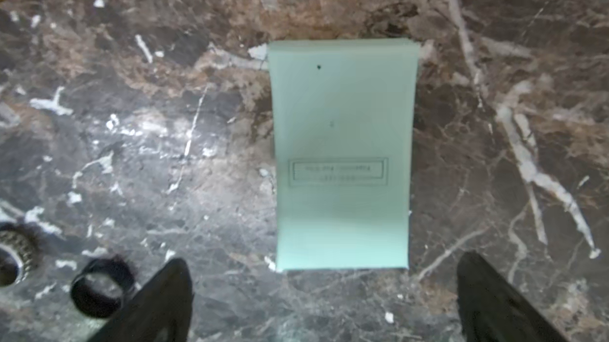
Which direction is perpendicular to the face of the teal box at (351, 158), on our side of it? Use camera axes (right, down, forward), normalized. (-0.04, 0.44, -0.90)
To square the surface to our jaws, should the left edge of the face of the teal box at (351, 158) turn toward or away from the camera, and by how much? Turn it 1 degree away from the camera.
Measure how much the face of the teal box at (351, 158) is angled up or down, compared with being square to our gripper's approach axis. 14 degrees up.
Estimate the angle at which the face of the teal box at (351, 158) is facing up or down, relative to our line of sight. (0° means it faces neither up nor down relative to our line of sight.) 24 degrees down.
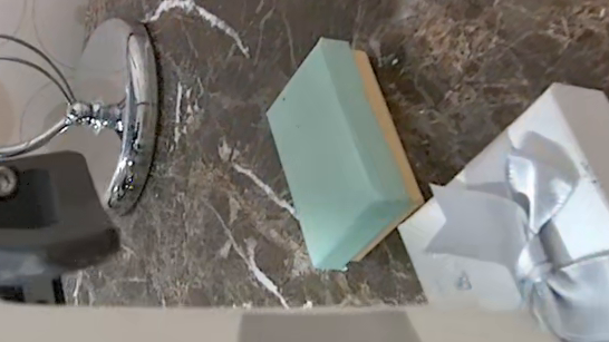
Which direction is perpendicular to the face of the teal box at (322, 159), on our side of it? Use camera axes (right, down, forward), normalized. (-0.81, -0.06, -0.58)
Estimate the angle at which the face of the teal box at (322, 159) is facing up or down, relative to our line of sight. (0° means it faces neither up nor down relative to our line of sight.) 6 degrees up.
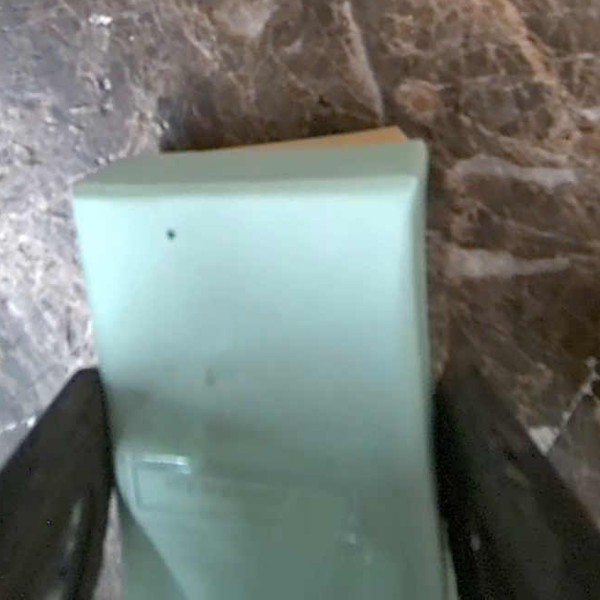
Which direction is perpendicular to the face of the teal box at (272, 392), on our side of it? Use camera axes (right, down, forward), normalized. (-0.20, 0.38, -0.90)
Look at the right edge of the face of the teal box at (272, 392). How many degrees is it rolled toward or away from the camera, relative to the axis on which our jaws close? 14 degrees toward the camera.
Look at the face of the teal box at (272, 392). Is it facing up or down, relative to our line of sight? Down.
